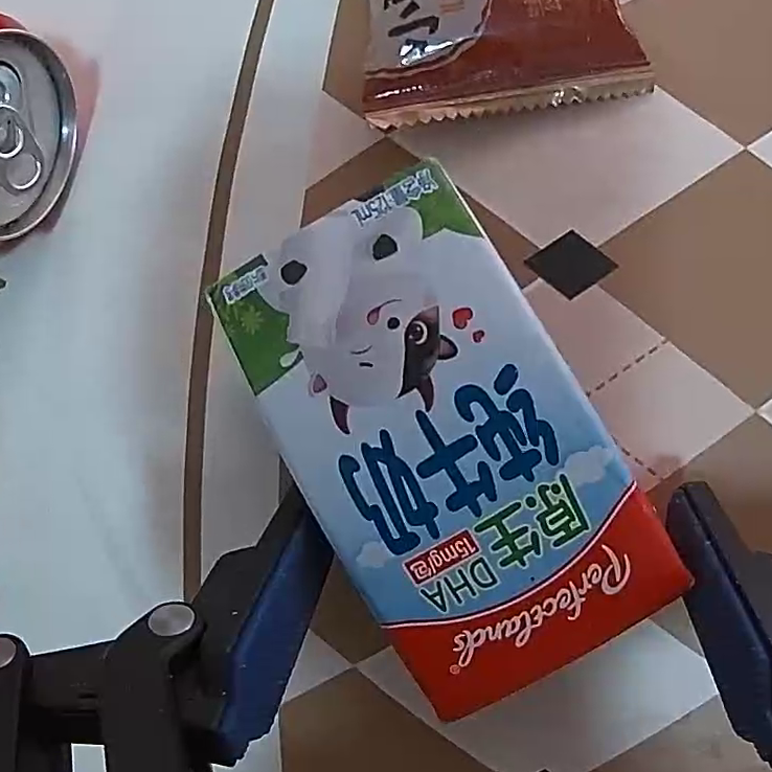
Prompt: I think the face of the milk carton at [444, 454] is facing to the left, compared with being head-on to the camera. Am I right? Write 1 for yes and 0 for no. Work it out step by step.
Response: Normal (right, down, forward): x=-0.24, y=-0.06, z=-0.97
Result: 1

